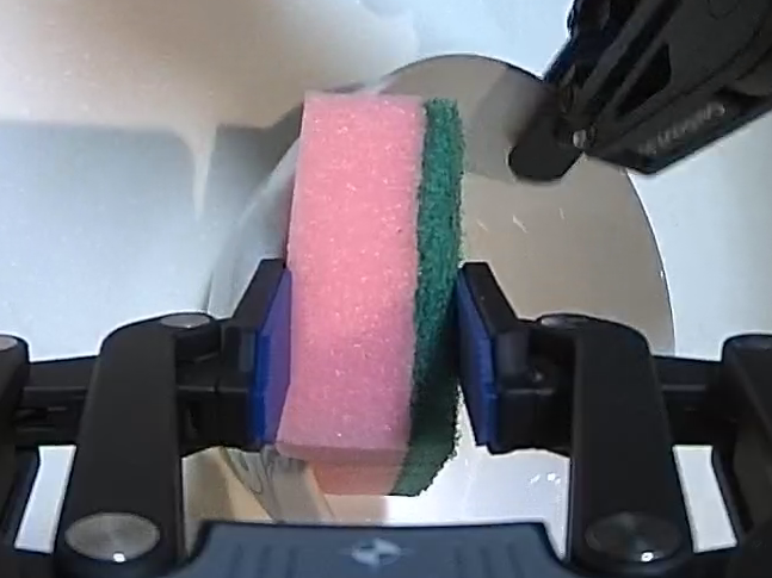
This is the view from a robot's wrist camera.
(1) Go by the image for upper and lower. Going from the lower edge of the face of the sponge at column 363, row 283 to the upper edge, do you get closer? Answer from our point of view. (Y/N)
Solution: N
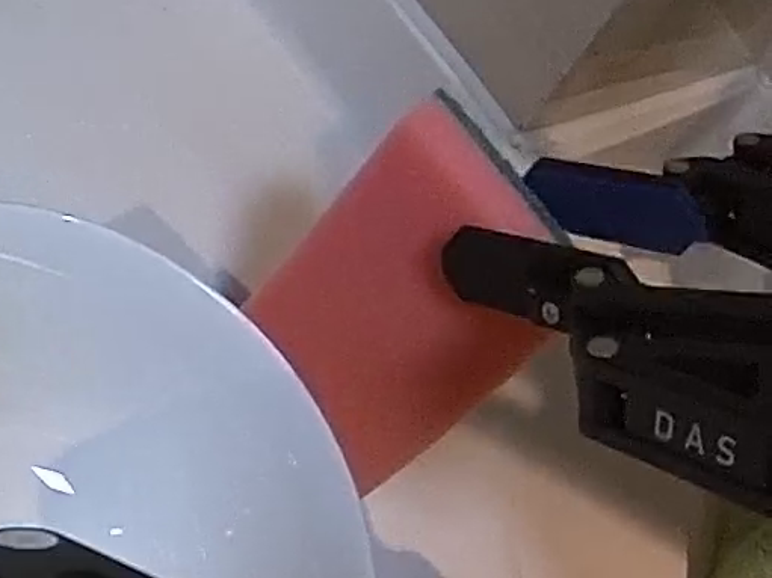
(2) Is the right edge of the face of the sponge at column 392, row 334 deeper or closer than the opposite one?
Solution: closer
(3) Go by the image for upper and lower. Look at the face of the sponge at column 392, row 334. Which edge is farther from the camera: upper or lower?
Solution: lower
